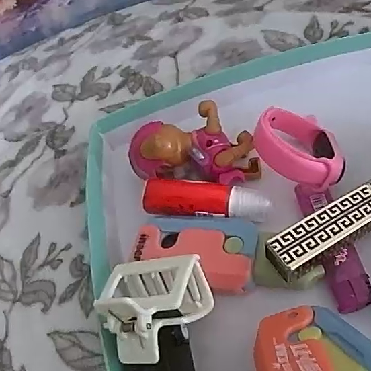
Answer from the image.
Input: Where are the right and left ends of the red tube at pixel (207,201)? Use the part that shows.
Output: (272,207) and (142,195)
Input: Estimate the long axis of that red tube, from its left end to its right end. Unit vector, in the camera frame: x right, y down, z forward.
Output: x=0.97, y=0.08, z=-0.23
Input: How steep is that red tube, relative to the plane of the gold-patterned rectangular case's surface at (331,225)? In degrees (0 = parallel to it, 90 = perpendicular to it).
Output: 3 degrees
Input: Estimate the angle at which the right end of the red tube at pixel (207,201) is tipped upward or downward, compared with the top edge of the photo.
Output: Down by 5 degrees
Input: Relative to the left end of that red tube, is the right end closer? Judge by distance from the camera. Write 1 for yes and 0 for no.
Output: 1
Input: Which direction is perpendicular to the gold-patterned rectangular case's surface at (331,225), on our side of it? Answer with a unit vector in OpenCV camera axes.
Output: x=-0.19, y=-0.62, z=-0.76
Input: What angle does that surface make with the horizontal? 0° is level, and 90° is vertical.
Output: 7 degrees
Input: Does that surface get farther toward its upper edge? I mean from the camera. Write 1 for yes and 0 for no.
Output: 1
